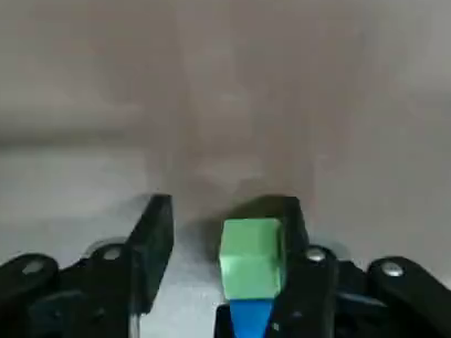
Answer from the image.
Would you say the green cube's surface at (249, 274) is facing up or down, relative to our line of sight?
down
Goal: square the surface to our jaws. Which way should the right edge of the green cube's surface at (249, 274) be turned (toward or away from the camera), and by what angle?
turn it away from the camera by 3 degrees
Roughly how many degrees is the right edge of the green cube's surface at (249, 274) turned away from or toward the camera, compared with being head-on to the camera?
toward by 5 degrees
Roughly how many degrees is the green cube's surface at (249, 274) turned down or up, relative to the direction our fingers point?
down by 4 degrees
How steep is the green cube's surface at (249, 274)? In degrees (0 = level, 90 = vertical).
5 degrees
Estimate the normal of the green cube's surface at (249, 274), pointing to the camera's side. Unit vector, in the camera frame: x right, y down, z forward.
x=-0.12, y=0.40, z=-0.91
